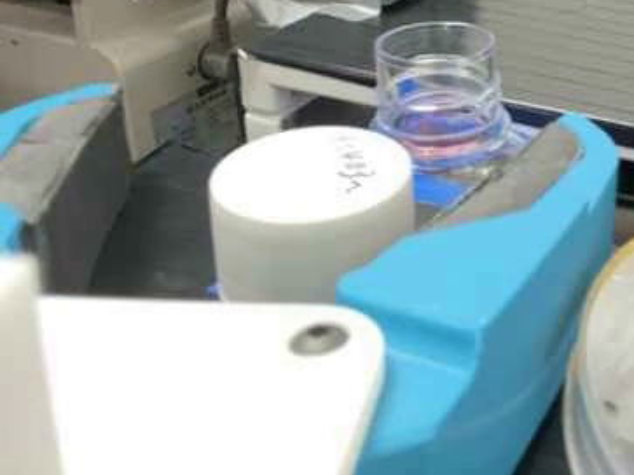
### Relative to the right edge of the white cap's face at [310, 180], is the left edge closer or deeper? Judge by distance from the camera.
deeper

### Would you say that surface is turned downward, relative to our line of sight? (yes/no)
no

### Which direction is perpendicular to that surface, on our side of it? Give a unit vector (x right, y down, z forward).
[-0.09, -0.80, -0.59]

